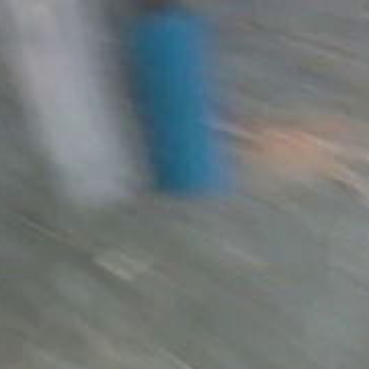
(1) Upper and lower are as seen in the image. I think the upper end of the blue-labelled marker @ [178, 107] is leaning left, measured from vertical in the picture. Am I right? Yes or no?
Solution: Yes.
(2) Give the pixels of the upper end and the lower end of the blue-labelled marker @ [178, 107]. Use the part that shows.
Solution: [160, 8] and [196, 200]
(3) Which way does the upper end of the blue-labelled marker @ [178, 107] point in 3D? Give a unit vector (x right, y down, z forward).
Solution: [-0.23, -0.96, -0.17]
